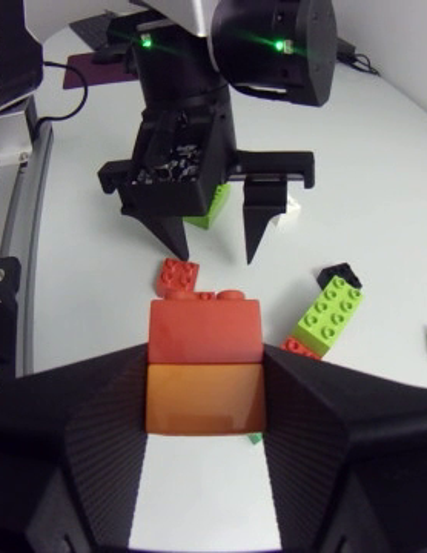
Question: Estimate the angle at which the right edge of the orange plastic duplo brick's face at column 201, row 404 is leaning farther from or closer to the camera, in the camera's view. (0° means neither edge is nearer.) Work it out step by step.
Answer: Normal (right, down, forward): (0.03, -0.03, -1.00)
Result: 0°

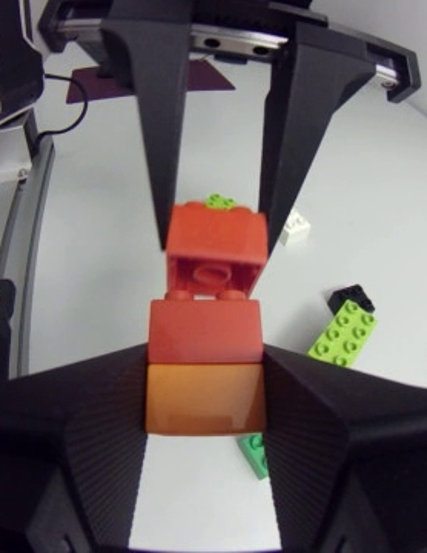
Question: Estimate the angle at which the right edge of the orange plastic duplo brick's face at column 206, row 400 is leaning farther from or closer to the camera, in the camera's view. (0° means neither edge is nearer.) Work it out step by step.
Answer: Normal (right, down, forward): (0.06, -0.45, -0.89)
Result: 3° farther from the camera

